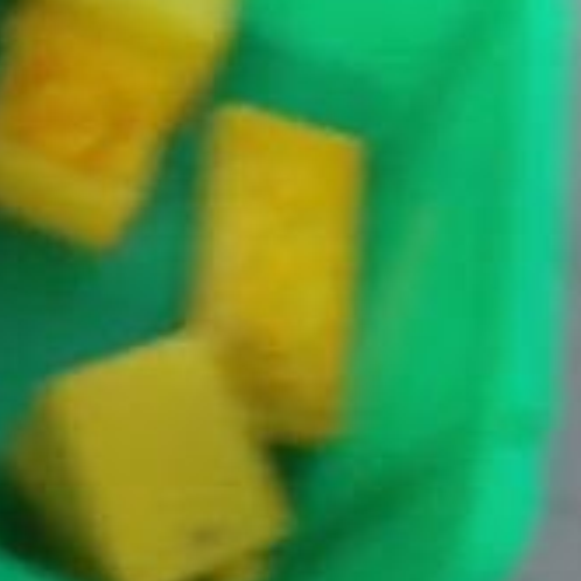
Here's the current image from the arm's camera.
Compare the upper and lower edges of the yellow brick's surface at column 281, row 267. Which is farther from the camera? the upper edge
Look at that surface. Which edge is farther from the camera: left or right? the right edge
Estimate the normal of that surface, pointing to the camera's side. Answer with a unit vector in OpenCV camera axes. x=0.35, y=-0.42, z=-0.84
